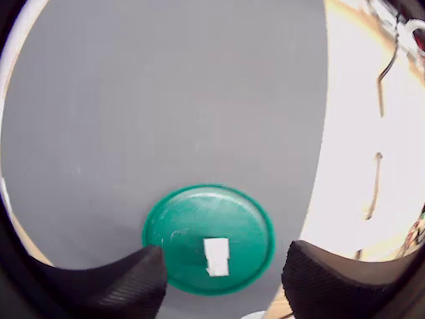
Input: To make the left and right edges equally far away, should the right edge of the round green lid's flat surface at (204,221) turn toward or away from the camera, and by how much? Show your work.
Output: Normal (right, down, forward): x=0.03, y=-0.04, z=-1.00
Result: 0 degrees
